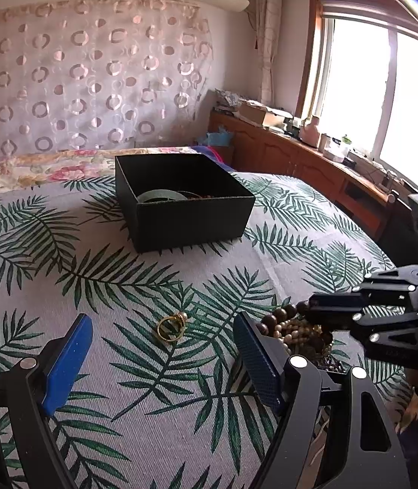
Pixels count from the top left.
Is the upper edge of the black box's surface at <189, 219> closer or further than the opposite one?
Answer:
Closer
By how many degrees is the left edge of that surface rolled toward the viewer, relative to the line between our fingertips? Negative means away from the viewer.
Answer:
18
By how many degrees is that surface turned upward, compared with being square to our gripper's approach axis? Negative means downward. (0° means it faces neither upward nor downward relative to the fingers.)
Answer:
-30
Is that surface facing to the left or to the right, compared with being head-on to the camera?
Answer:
Right
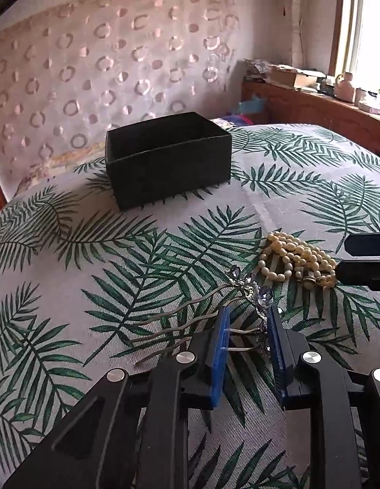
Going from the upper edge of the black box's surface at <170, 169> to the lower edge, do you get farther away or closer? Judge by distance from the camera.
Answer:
Farther away
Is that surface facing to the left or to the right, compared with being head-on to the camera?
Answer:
Right
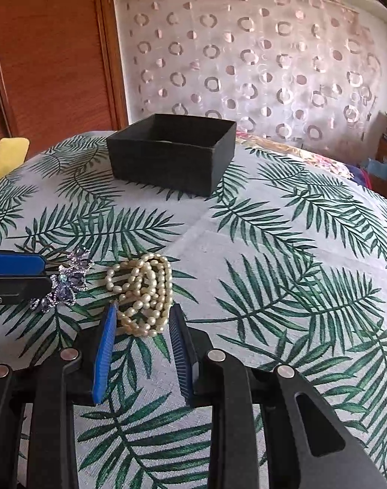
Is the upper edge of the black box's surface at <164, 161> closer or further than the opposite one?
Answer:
Closer
